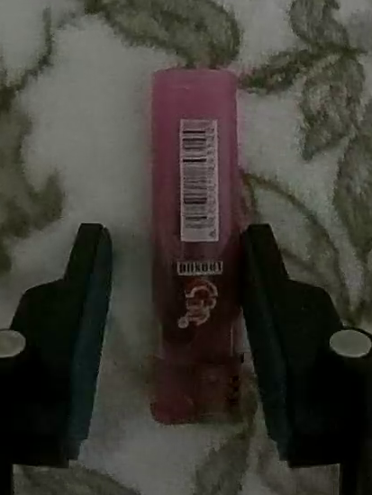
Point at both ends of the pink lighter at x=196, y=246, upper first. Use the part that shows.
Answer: x=190, y=69 and x=200, y=423
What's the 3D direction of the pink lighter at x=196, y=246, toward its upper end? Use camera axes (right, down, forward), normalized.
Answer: x=-0.03, y=-0.99, z=-0.10
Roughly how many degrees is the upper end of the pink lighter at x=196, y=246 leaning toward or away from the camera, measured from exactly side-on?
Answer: Toward the camera by 6 degrees
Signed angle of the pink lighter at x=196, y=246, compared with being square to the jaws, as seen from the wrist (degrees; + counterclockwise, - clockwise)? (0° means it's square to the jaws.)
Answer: 2
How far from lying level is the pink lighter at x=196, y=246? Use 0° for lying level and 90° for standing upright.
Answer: 3 degrees
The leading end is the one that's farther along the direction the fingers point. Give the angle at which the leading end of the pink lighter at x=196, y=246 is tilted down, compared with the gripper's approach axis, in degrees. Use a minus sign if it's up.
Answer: -65
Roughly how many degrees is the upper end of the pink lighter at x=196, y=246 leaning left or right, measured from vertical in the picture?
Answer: Left by 2 degrees
